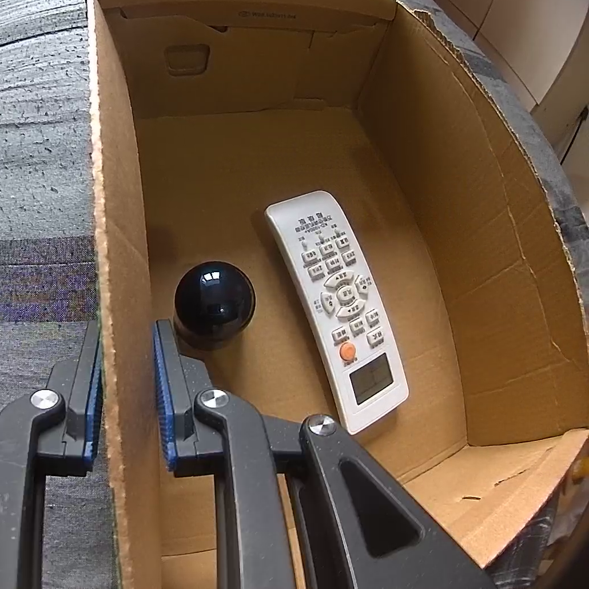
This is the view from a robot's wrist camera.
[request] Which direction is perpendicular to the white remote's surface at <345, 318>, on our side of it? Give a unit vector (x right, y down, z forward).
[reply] [0.38, -0.21, -0.90]
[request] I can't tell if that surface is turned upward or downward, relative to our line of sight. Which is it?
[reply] upward
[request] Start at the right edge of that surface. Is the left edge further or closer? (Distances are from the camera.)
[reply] closer
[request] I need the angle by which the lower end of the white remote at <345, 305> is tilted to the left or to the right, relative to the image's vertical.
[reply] to the right by 21°
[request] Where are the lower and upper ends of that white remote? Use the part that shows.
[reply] <381, 422> and <294, 192>
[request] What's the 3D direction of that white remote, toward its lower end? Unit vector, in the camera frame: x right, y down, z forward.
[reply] [0.39, 0.92, -0.05]
